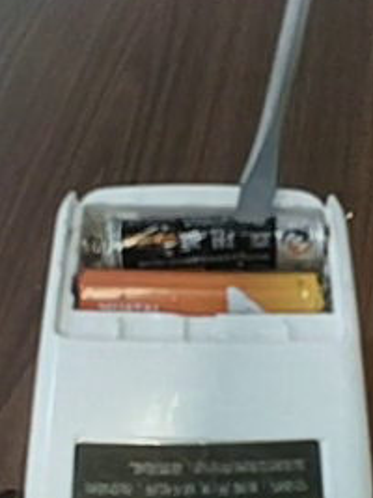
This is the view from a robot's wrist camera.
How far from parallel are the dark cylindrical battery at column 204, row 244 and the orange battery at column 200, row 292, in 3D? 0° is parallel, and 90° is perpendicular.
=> 2 degrees
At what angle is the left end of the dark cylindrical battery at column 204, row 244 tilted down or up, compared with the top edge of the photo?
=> 0 degrees
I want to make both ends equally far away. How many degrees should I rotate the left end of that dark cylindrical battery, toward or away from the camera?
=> 0 degrees
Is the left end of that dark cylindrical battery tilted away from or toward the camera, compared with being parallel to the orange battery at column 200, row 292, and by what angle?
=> 1 degree toward the camera
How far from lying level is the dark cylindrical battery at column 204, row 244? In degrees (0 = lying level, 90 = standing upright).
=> 32 degrees
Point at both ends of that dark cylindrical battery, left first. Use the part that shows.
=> column 83, row 243 and column 325, row 244
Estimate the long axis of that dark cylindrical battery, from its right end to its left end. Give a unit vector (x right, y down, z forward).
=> (-1.00, -0.01, 0.03)
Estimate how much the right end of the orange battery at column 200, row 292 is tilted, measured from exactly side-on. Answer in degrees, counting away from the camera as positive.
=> -1
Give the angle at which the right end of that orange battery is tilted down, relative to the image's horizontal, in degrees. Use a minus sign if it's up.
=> 2
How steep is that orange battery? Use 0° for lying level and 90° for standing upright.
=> 33 degrees
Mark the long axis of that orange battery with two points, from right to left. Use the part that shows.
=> column 323, row 295 and column 77, row 286
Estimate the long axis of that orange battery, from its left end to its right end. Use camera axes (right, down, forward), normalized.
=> (1.00, 0.04, -0.04)
